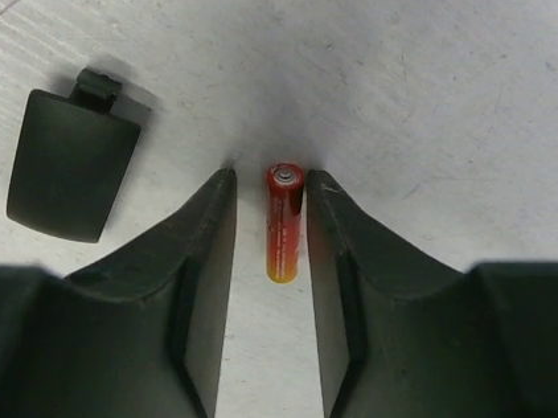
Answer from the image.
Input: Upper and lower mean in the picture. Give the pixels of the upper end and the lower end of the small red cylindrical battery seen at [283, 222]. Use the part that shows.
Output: [284, 164] and [281, 282]
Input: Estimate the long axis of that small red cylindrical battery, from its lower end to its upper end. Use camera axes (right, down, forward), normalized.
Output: (0.02, -0.74, -0.67)
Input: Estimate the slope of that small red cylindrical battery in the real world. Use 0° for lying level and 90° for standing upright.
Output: 6°.
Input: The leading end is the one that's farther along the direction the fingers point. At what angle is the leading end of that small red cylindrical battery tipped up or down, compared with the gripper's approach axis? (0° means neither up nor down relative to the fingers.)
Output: Up by 72°.
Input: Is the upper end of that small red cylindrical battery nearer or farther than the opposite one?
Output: Nearer.
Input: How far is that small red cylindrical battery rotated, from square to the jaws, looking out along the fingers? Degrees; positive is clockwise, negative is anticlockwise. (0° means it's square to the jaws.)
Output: 1
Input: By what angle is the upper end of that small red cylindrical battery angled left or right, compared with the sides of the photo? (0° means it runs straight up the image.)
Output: Right by 2°.
